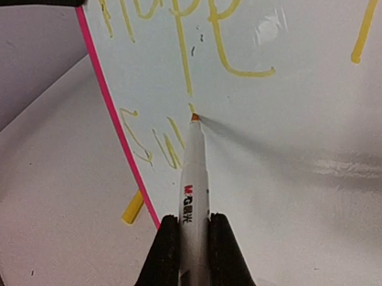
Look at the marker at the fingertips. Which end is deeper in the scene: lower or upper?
Upper

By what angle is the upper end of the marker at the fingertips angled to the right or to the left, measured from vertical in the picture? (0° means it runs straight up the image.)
0 degrees

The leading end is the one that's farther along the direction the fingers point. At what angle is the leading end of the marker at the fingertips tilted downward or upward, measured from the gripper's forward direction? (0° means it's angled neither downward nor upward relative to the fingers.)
Down by 2 degrees

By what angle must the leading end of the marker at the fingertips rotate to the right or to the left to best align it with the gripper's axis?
0 degrees

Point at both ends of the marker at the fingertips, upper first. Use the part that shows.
<194, 114> and <193, 285>

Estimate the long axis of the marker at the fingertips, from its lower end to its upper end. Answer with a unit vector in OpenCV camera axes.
(0.01, -0.61, 0.79)

